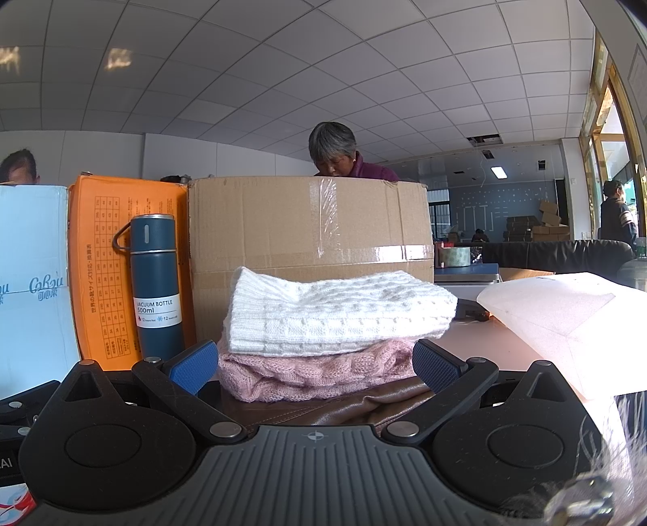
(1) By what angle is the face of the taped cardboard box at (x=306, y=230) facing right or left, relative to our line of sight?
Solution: right by 15 degrees
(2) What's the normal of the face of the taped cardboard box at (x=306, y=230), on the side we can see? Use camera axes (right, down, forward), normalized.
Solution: x=0.31, y=-0.05, z=-0.95
